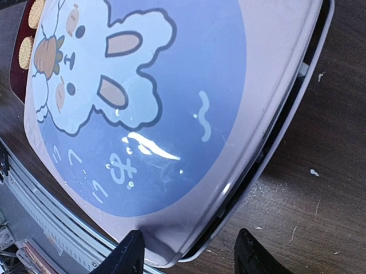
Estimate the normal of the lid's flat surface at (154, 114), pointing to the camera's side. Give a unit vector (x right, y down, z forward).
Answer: [-0.38, 0.16, -0.91]
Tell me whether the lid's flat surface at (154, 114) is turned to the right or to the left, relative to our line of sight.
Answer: left
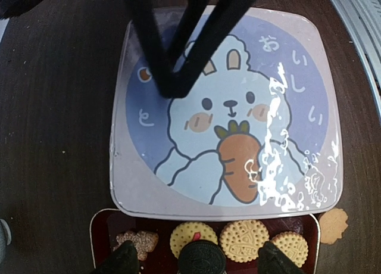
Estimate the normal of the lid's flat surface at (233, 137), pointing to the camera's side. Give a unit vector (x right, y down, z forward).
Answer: [-0.08, -0.16, -0.98]
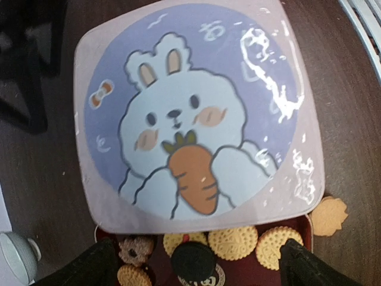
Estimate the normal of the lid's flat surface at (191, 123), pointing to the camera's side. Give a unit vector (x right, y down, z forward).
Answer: [-0.21, -0.01, -0.98]
